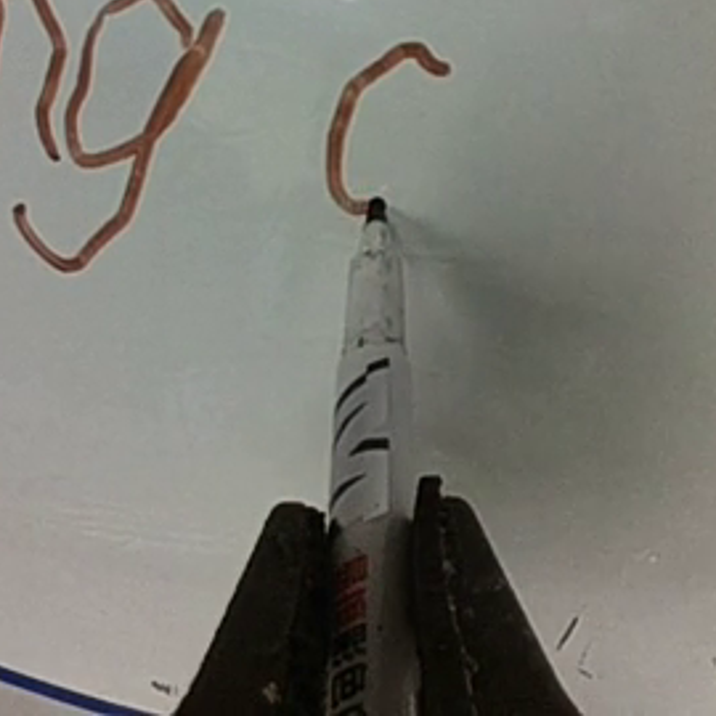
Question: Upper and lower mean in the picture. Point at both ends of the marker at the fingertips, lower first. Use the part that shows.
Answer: (x=367, y=715) and (x=377, y=200)

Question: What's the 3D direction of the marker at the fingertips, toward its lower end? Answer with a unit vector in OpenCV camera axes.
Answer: [-0.03, 0.59, -0.80]

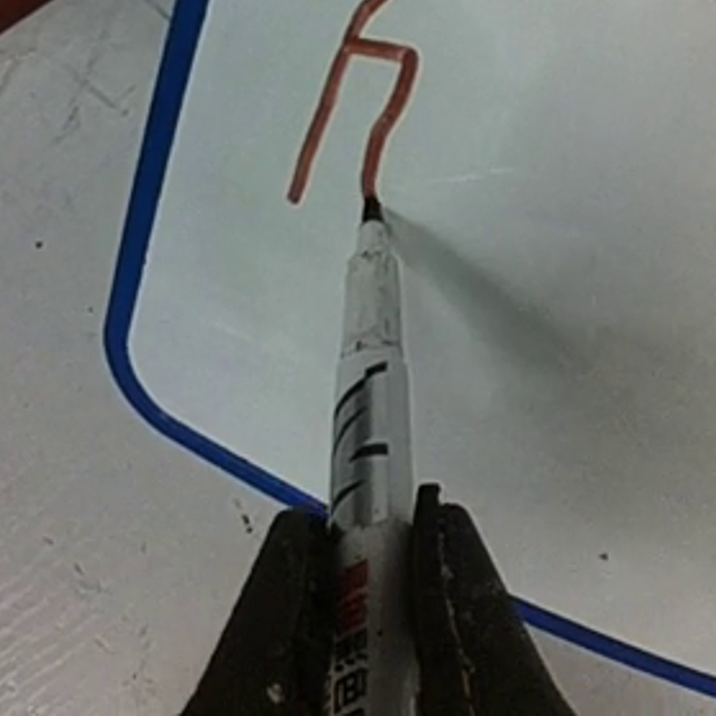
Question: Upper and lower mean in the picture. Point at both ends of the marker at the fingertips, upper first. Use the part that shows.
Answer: (x=373, y=198) and (x=371, y=715)

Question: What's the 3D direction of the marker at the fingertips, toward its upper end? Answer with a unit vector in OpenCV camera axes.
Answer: [0.02, -0.66, 0.75]

